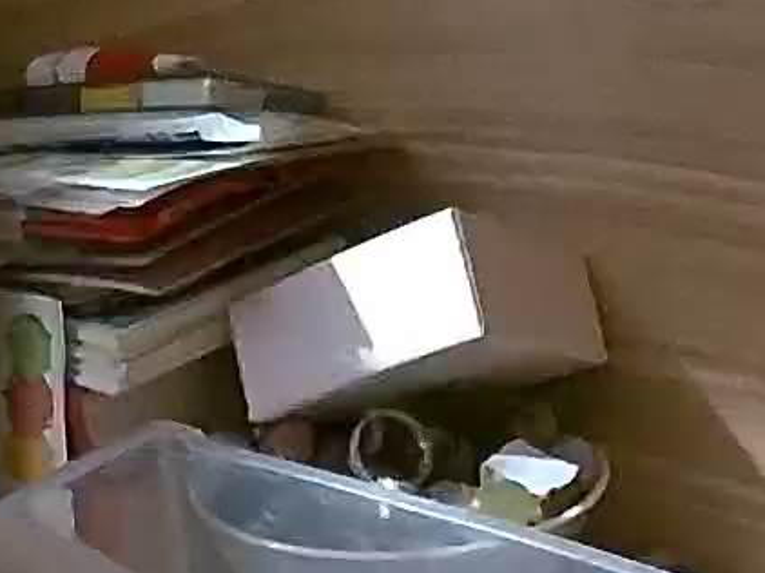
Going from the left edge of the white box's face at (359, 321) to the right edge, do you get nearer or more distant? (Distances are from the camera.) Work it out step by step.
Normal (right, down, forward): [-0.57, -0.05, -0.82]
Result: nearer
